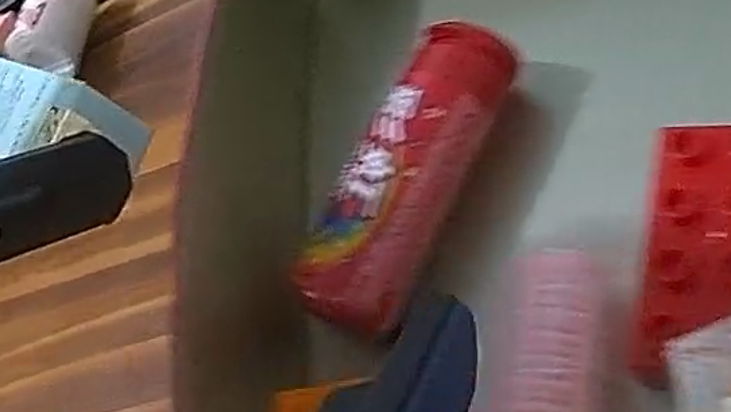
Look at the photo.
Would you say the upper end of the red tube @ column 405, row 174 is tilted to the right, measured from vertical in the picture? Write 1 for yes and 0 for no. 1
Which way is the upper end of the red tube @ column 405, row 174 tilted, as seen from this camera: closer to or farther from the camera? Farther
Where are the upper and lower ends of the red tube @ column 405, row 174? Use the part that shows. column 483, row 28 and column 332, row 323
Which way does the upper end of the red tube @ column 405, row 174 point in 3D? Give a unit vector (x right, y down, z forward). x=0.46, y=-0.86, z=0.22
